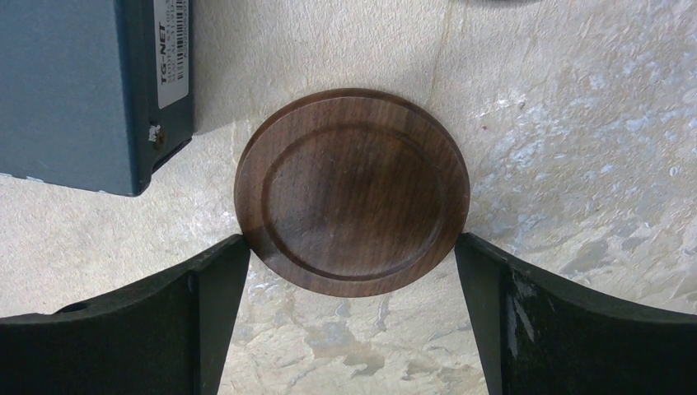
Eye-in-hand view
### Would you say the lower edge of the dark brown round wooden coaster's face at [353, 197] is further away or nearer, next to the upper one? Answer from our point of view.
Further away

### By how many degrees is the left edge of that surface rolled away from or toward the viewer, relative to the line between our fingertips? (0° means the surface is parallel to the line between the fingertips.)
0 degrees

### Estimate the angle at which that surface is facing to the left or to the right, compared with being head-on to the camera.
Left by 1 degree

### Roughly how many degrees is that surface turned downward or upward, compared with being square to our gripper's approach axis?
Up by 25 degrees

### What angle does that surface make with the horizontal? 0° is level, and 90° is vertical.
3 degrees

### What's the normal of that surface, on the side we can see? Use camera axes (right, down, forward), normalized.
(-0.03, 0.43, -0.90)

